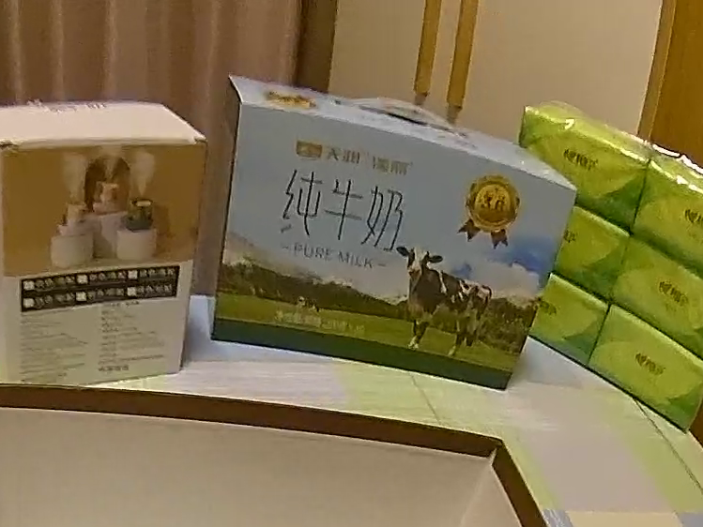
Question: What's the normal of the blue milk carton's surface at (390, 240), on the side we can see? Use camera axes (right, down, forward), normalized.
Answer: x=0.20, y=0.37, z=-0.91

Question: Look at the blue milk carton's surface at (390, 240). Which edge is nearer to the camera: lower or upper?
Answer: the upper edge

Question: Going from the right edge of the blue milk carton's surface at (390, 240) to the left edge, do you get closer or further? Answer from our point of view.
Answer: closer

